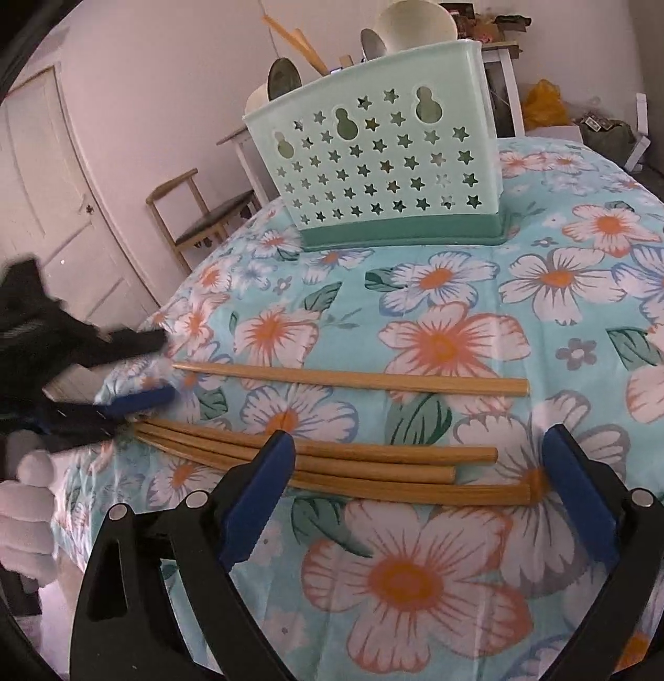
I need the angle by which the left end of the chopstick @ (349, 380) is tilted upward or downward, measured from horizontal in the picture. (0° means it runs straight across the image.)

4 deg up

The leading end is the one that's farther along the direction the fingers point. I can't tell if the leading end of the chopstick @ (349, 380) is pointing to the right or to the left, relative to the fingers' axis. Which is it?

left

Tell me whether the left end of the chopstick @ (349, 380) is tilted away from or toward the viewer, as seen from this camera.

away

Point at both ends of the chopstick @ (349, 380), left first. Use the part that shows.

(172, 364) and (529, 387)

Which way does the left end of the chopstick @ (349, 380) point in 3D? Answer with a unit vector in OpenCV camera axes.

(-0.84, 0.00, 0.55)

